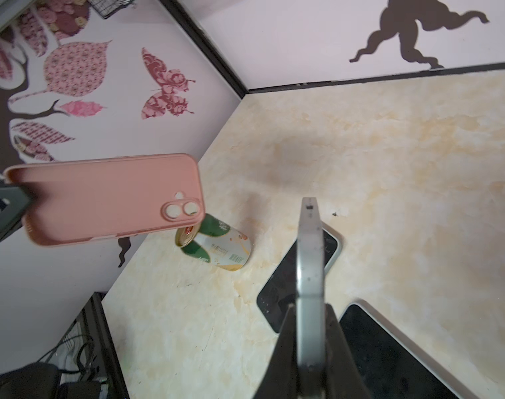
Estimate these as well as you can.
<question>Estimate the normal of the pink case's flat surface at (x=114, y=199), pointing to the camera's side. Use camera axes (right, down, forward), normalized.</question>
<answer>[0.12, 0.34, -0.93]</answer>
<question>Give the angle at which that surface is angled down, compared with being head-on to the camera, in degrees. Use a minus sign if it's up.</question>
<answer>21</answer>
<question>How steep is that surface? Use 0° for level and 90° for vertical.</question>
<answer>71°.</answer>
